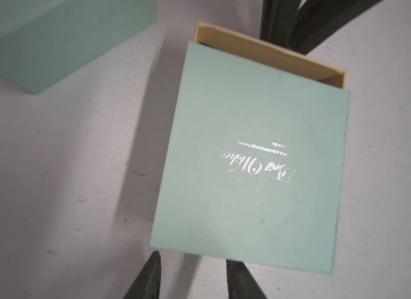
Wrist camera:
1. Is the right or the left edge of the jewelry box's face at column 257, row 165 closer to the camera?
Left
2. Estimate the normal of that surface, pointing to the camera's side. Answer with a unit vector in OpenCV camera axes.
[0.29, -0.09, -0.95]
